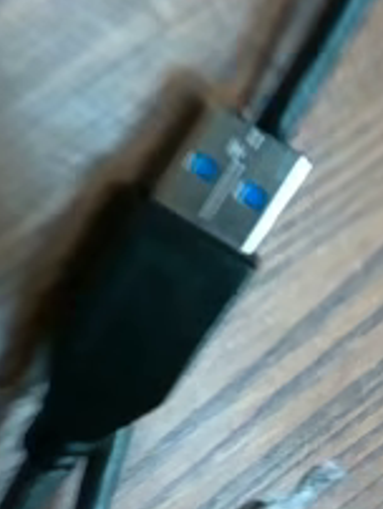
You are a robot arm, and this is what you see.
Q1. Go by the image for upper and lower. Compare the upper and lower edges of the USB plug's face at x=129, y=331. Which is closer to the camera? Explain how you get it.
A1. Normal (right, down, forward): (0.06, 0.44, -0.90)
Result: Upper.

